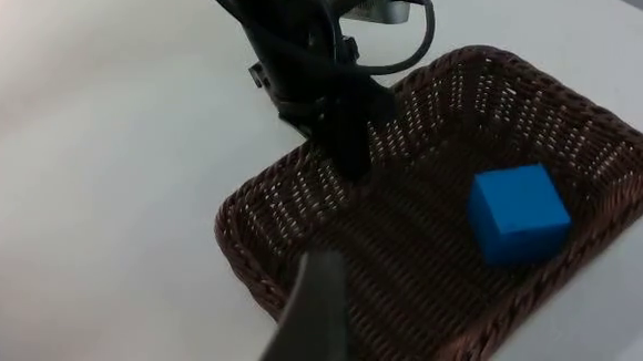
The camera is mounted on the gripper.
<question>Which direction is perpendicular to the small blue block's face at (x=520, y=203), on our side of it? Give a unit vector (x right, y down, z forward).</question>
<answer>(-0.01, -0.59, -0.80)</answer>
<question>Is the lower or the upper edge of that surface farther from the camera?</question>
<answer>Upper.</answer>
